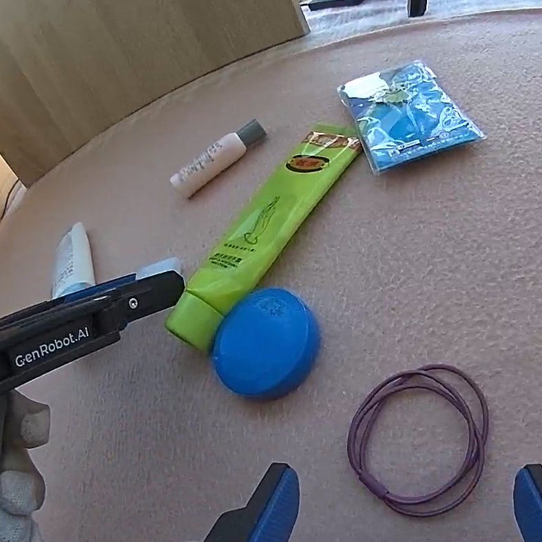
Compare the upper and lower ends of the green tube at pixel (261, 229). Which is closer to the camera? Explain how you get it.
Ends: upper (349, 126); lower (183, 341)
Axis, lower to upper (right, down, forward): [0.53, -0.77, 0.36]
Result: Lower
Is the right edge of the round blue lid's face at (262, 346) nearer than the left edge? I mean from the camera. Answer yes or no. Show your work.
Normal (right, down, forward): [-0.49, -0.51, -0.71]
Result: Yes
